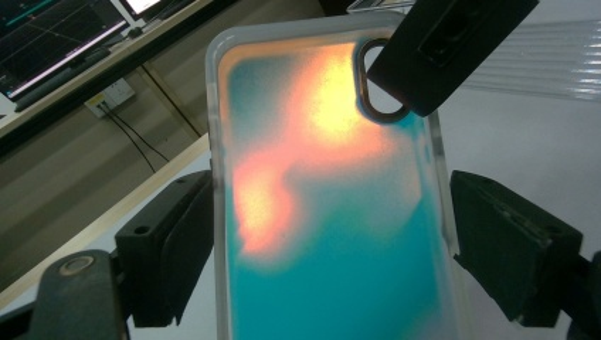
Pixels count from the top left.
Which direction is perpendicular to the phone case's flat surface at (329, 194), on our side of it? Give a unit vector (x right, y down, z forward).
x=-0.02, y=-0.18, z=-0.98
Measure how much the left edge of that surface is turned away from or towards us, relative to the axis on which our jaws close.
1° away.
